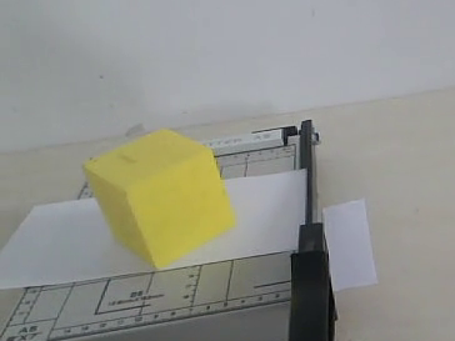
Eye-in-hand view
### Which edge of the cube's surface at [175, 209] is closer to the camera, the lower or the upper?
upper

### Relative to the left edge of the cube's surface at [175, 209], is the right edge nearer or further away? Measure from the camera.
further away

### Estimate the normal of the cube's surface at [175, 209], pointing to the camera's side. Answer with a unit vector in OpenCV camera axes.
[0.55, 0.26, -0.80]

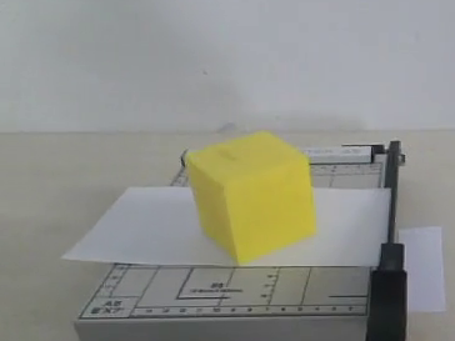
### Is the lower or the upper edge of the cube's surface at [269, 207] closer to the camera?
upper

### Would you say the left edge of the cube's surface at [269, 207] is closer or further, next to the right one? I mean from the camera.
closer

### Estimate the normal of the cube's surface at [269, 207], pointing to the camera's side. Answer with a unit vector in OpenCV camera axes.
[0.43, 0.33, -0.84]

